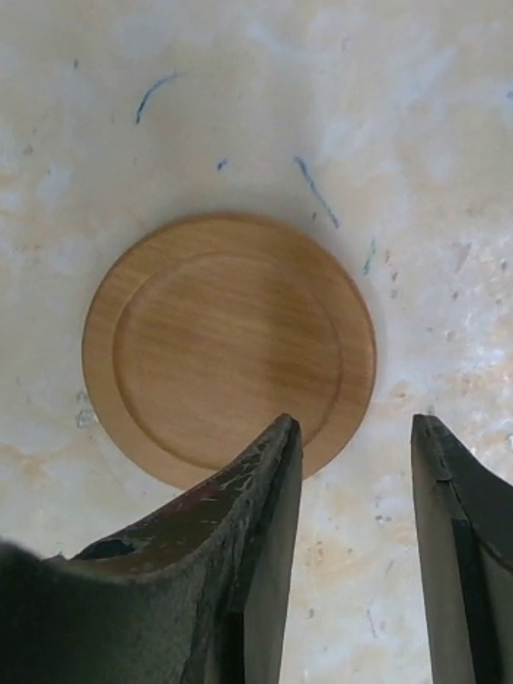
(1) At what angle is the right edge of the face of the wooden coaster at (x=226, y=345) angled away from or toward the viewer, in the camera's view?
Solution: Toward the viewer by 10 degrees
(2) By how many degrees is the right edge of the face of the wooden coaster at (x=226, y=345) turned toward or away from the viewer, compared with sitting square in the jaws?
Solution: Away from the viewer by 3 degrees
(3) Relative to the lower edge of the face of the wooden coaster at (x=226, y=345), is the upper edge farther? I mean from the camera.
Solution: No
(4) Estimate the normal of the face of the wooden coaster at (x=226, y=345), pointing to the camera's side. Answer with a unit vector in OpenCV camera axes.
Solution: (-0.12, 0.19, -0.97)
